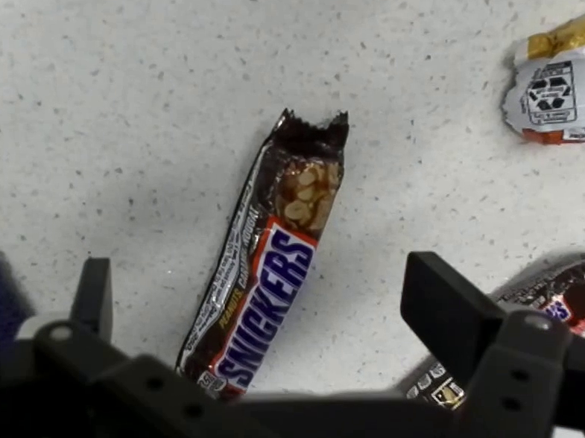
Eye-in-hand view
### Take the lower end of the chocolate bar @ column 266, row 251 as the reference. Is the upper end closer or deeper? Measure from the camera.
Closer.

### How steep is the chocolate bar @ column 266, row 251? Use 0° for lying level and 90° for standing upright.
5°.

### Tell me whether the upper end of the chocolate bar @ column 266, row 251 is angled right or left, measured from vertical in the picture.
Right.

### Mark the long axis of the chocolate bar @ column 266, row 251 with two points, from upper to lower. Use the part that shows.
column 325, row 106 and column 209, row 394

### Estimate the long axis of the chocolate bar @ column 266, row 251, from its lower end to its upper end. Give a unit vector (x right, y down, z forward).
x=0.35, y=-0.89, z=-0.28

